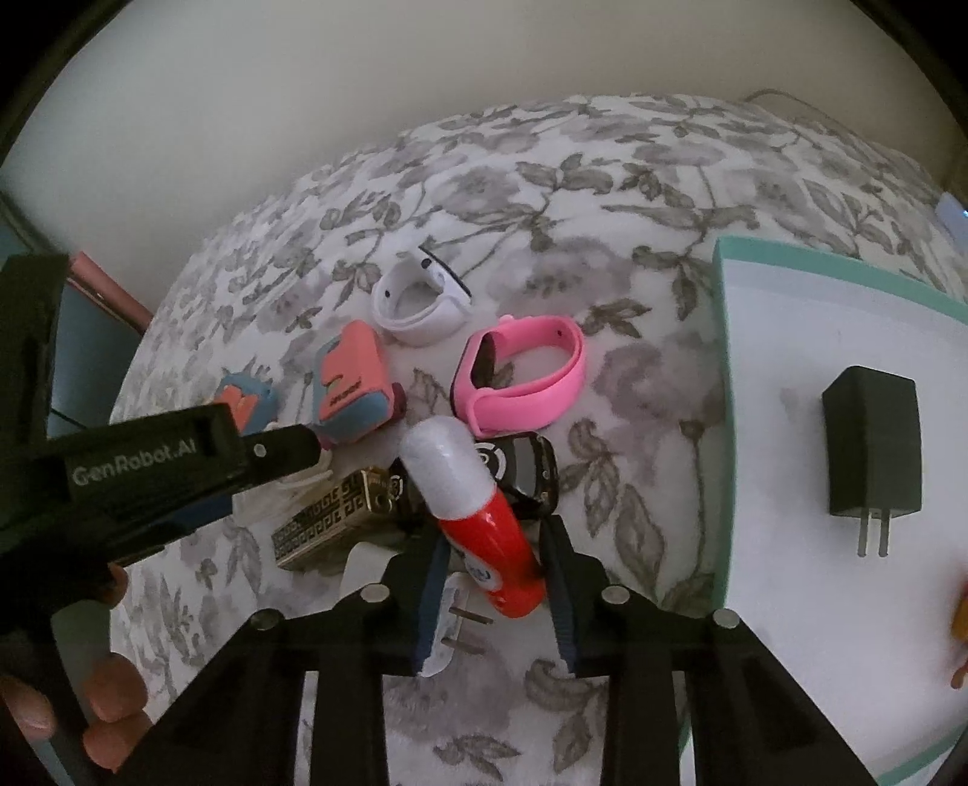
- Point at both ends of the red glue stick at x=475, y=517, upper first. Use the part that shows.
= x=420, y=422 and x=533, y=610
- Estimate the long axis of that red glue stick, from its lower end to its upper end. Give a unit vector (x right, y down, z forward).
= [-0.42, -0.87, -0.27]
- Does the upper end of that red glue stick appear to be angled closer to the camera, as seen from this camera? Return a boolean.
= True
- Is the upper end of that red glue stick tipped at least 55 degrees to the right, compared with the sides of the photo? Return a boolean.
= False
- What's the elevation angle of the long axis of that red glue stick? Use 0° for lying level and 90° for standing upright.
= 48 degrees
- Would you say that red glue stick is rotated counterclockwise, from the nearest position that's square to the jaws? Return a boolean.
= True
